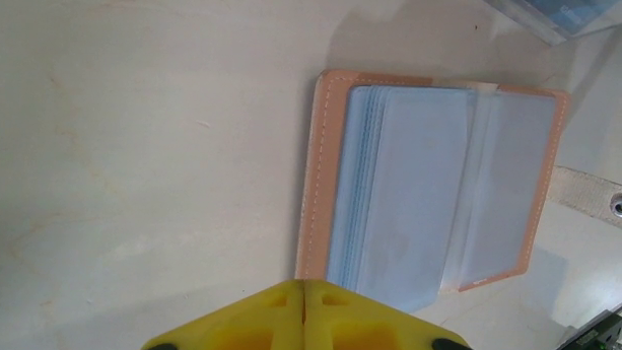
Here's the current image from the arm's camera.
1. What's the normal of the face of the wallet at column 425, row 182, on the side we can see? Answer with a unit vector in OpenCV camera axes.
[0.60, 0.27, -0.75]
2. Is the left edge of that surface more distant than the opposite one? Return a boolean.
false
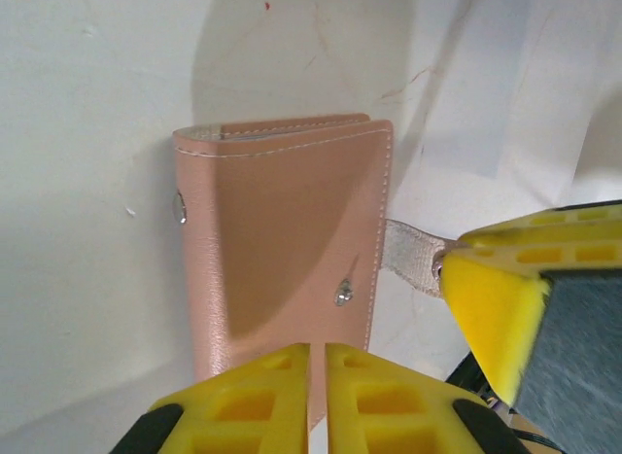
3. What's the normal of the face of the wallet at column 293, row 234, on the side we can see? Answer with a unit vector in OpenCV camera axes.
[0.75, 0.27, -0.60]
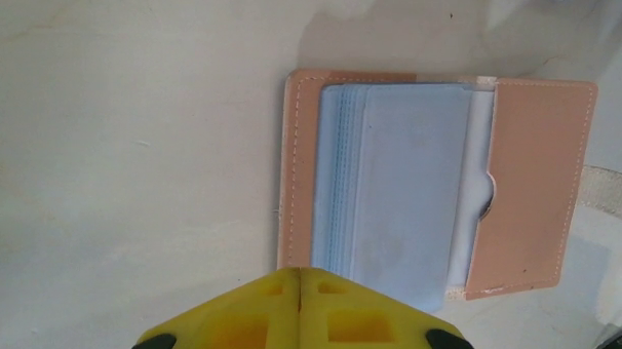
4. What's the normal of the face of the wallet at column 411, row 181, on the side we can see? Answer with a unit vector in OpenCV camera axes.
[0.50, 0.27, -0.83]
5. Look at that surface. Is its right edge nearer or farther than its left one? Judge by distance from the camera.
farther
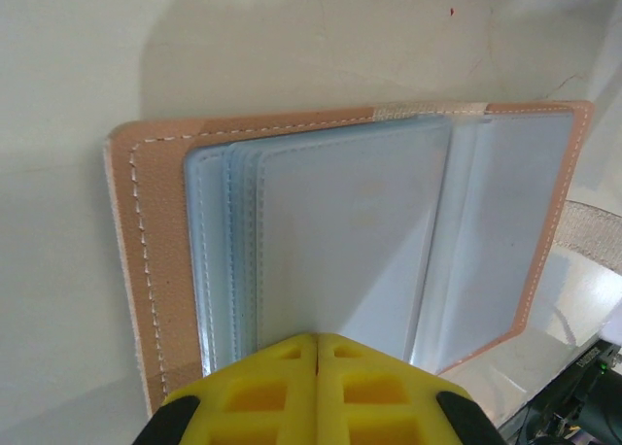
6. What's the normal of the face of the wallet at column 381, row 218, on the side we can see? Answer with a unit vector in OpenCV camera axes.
[0.59, 0.36, -0.73]
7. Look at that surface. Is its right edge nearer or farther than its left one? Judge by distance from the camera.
farther
